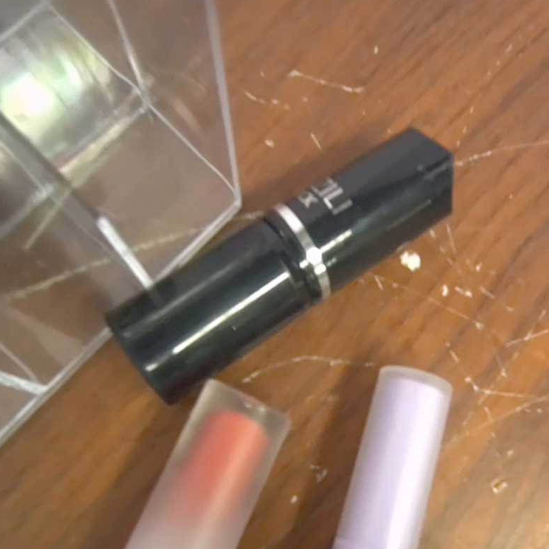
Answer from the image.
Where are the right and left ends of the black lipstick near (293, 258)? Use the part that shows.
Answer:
(449, 149) and (136, 368)
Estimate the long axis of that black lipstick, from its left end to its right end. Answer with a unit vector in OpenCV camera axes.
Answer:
(0.82, -0.54, 0.17)
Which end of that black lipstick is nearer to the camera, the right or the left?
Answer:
left
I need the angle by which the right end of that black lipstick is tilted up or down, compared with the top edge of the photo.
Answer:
up by 35°
